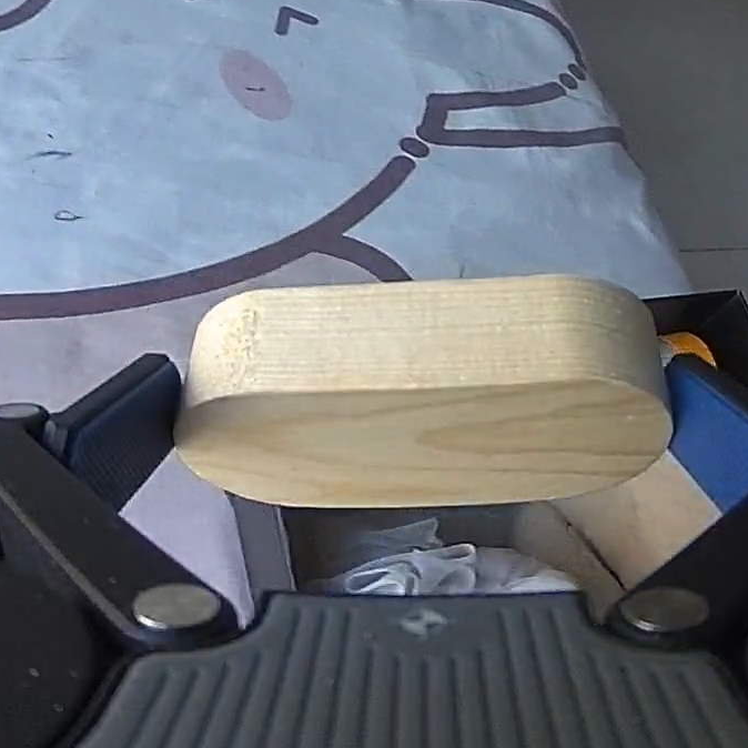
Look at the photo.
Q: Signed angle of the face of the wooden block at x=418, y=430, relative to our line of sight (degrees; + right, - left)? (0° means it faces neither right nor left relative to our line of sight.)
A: -2
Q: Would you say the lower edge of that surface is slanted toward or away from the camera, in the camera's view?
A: away
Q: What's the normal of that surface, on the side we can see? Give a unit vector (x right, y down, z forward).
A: x=-0.06, y=0.76, z=-0.65
